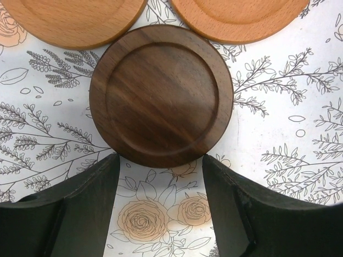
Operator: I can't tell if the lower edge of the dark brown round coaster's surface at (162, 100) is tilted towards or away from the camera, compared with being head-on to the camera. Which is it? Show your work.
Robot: Normal (right, down, forward): [0.05, 0.28, -0.96]
Result: Away
